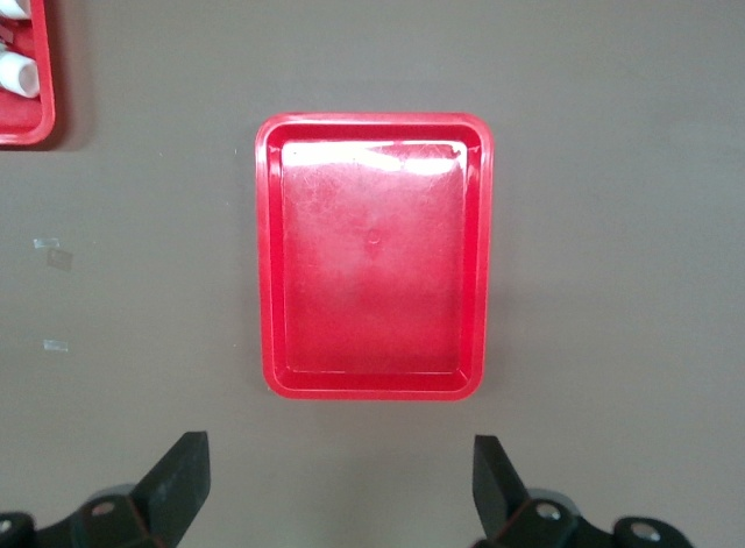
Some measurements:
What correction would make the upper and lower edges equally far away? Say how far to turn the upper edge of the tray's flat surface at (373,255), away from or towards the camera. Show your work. Normal (right, down, forward): x=-0.03, y=0.14, z=-0.99
Result: turn it 6 deg away from the camera
